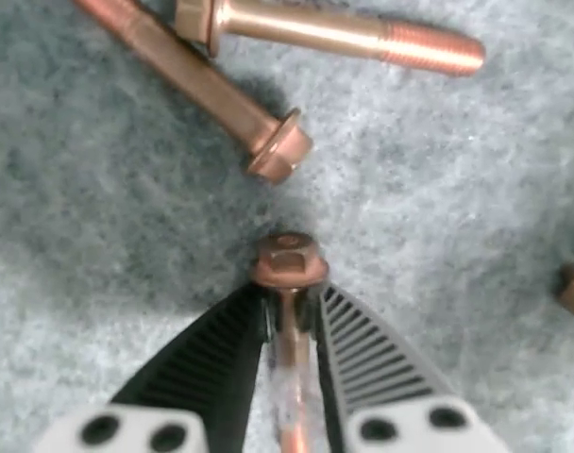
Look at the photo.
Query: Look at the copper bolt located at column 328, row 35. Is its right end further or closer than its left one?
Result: Further.
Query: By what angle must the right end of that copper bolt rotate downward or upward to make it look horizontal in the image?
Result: Turn it 7° up.
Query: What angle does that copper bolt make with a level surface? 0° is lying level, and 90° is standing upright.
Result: 4°.
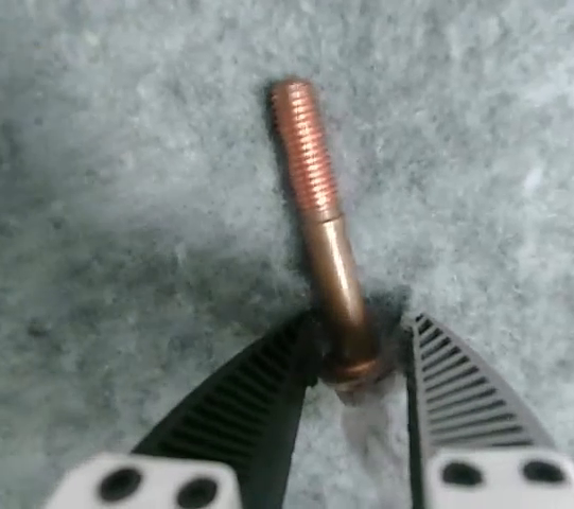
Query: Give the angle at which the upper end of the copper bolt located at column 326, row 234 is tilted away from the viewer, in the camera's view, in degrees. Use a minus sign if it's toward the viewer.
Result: -13
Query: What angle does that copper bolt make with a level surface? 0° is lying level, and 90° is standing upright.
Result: 4°.
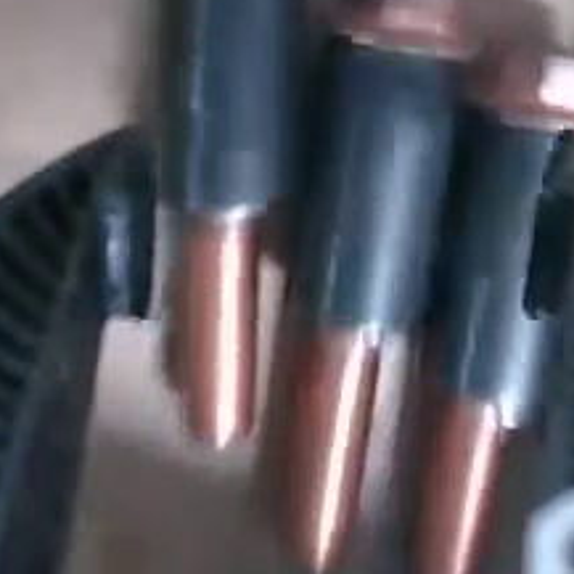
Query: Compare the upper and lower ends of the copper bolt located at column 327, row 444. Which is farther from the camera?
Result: Lower.
